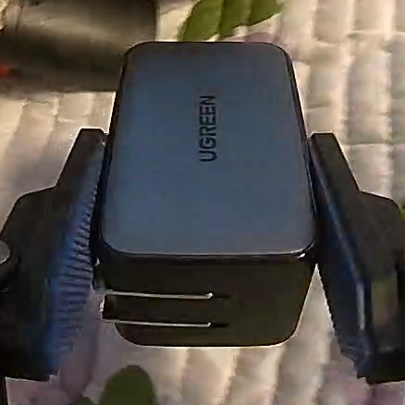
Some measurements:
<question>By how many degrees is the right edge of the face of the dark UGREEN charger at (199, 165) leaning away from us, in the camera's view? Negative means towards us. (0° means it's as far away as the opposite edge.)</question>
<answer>-1</answer>
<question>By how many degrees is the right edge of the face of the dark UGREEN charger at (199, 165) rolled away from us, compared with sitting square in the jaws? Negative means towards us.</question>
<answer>0</answer>
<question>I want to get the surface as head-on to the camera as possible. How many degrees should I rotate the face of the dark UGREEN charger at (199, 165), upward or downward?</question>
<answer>Turn it down by 38°</answer>
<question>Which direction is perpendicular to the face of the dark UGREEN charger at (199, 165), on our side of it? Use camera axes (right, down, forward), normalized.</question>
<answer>x=-0.01, y=-0.56, z=-0.83</answer>
